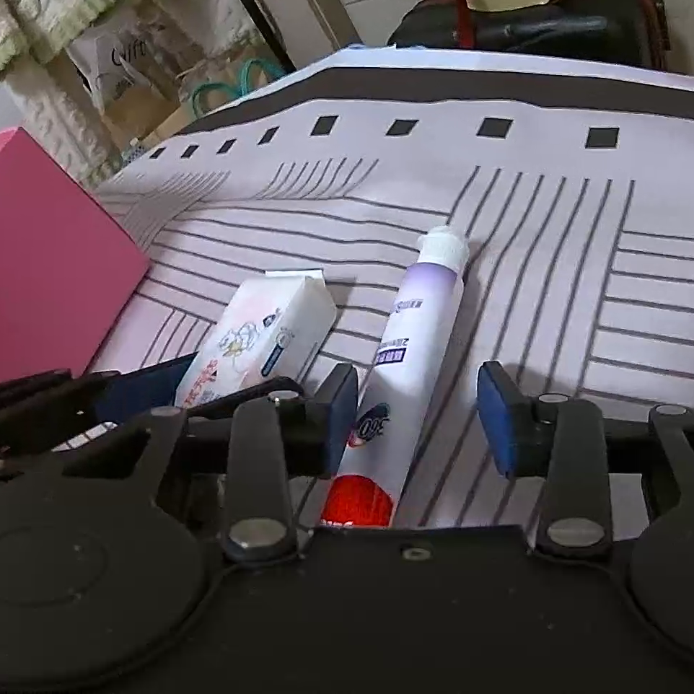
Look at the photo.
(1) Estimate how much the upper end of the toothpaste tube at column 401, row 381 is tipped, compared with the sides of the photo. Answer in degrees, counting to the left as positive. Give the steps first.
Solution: Ends: upper column 450, row 227; lower column 352, row 533
Result: -18
